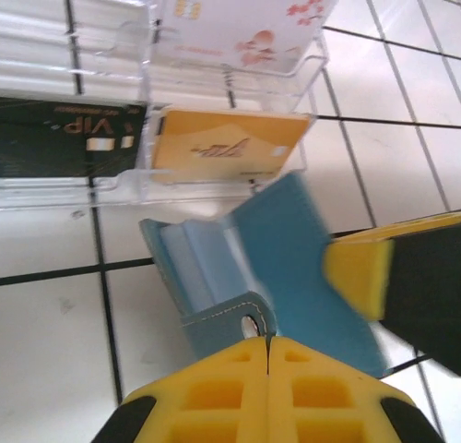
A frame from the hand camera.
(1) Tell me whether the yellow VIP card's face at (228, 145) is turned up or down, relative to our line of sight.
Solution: Down.
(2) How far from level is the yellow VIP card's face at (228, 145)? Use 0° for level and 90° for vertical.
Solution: 75 degrees.
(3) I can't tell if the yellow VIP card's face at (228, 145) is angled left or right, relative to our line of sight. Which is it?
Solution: Right.
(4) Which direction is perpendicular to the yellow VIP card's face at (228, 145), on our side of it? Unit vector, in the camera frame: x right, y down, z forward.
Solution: [0.29, 0.83, -0.48]
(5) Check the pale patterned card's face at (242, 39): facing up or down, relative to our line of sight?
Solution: Down.
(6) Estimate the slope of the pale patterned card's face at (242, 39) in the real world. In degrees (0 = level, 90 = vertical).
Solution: 78 degrees.
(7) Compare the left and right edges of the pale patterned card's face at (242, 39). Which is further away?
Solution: The right edge.
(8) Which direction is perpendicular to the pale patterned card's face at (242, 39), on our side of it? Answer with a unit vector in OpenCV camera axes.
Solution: [0.27, 0.86, -0.44]
